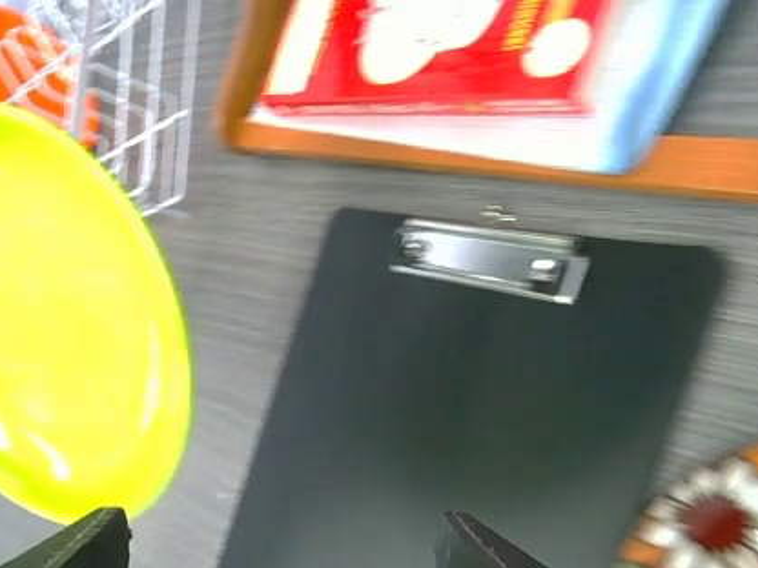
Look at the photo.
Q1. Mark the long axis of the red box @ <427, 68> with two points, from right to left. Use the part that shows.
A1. <604, 65> and <262, 71>

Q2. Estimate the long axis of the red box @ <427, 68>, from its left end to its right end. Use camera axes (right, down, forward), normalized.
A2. (0.72, 0.20, -0.66)

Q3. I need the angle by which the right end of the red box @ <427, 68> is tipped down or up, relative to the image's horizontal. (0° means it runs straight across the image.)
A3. Up by 1°.

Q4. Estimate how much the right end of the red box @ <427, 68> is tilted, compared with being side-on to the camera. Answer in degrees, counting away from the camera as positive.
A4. -42

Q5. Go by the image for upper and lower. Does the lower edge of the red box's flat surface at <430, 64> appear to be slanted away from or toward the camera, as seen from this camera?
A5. Toward.

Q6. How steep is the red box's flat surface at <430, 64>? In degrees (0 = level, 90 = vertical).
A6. 2°.

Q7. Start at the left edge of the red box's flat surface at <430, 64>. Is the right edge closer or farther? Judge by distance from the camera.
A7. Closer.

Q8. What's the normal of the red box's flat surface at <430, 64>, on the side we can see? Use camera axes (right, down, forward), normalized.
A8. (-0.61, -0.26, -0.75)

